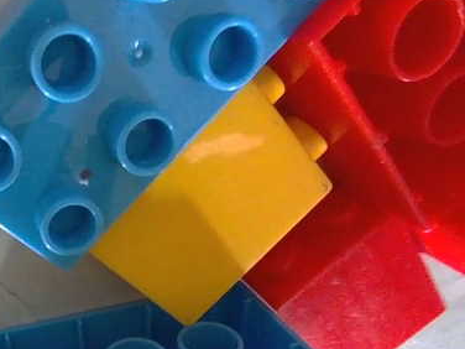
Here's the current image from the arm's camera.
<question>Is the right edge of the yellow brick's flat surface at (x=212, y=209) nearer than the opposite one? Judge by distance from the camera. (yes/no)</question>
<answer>no</answer>
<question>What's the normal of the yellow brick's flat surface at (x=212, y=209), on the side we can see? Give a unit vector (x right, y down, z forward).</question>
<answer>[0.49, 0.35, -0.80]</answer>
